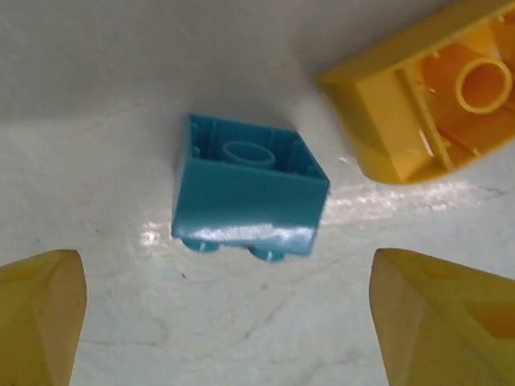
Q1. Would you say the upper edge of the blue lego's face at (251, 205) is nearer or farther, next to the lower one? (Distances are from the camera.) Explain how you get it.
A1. Normal (right, down, forward): [0.13, 0.44, -0.89]
Result: Nearer.

